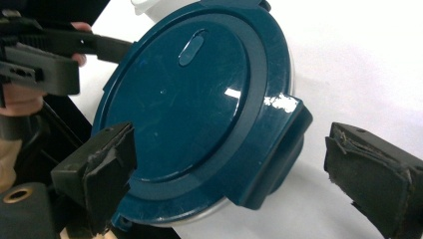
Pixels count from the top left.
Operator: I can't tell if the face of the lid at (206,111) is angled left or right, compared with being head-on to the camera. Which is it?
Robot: left
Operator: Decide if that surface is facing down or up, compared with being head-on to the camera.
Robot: up
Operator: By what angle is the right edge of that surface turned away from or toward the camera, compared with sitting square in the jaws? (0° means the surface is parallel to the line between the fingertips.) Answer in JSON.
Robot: {"direction": "toward", "degrees": 30}
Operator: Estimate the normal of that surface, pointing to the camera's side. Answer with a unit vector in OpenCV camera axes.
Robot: x=-0.50, y=-0.36, z=-0.79
